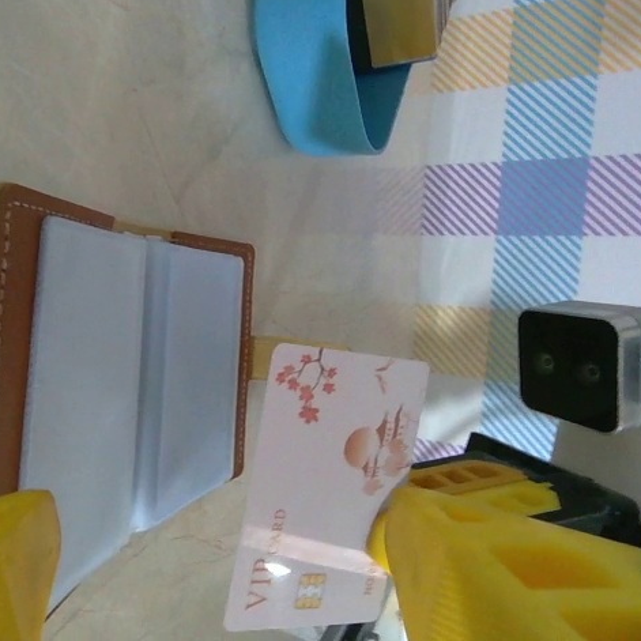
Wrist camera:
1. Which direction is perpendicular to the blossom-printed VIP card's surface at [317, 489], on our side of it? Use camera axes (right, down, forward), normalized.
x=0.44, y=0.13, z=-0.89
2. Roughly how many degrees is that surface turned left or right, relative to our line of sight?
28° right
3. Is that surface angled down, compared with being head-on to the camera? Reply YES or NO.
YES
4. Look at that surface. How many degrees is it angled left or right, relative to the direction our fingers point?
16° right
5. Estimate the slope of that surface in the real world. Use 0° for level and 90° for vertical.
44°
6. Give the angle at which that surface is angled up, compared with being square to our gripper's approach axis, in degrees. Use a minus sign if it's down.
18
